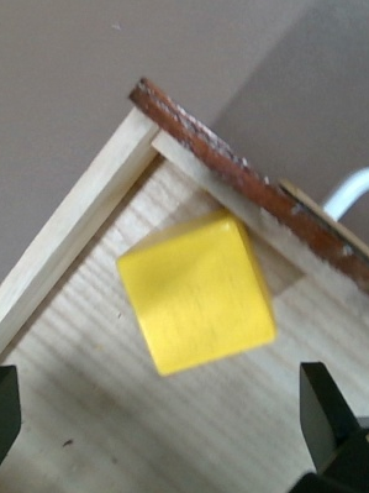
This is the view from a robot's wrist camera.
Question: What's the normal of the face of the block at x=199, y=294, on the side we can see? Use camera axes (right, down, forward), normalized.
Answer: (-0.19, 0.25, -0.95)

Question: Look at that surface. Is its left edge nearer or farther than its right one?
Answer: Farther.

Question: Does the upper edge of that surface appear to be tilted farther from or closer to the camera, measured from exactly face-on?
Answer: Closer to the camera.

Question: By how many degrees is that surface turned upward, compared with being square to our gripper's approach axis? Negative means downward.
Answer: -2

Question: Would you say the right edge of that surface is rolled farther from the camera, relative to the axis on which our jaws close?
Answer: No.

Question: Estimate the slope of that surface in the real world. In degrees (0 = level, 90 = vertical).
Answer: 1°.

